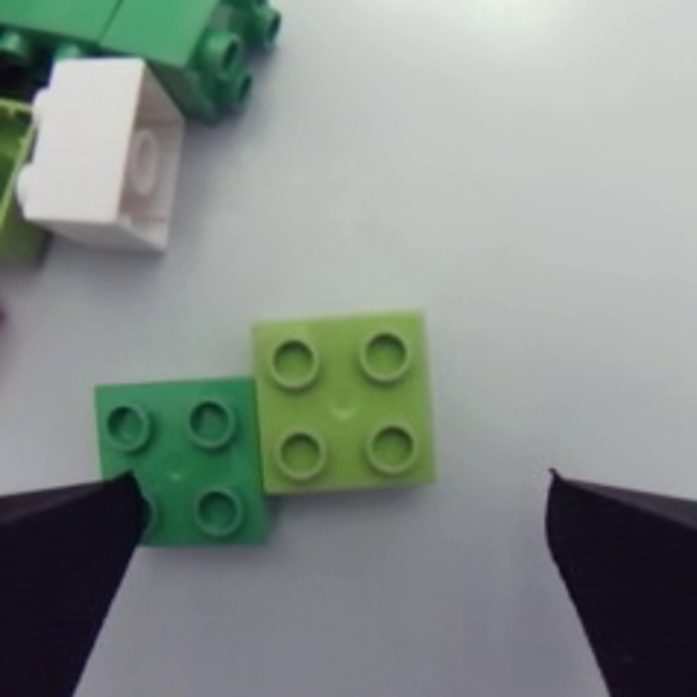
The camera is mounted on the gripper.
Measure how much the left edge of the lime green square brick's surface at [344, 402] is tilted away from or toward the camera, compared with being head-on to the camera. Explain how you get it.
Normal (right, down, forward): x=-0.05, y=-0.02, z=-1.00
Result: away by 3°
